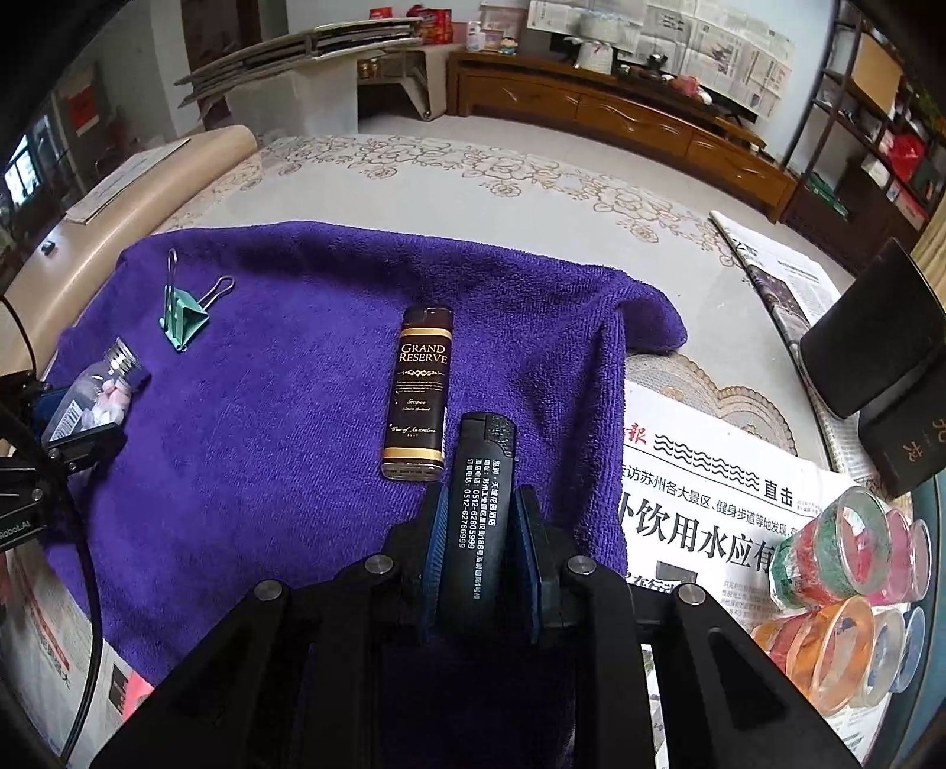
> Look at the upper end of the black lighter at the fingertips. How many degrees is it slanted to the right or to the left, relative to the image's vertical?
7 degrees to the right
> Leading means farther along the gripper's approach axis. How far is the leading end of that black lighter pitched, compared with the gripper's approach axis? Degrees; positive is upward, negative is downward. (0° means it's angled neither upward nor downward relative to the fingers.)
39
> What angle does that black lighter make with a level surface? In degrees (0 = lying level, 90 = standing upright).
5 degrees
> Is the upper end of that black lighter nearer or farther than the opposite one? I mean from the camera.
Farther
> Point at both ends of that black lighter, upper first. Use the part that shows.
(491, 413) and (462, 637)
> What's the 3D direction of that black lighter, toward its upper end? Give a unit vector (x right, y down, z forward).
[0.13, -0.77, 0.62]
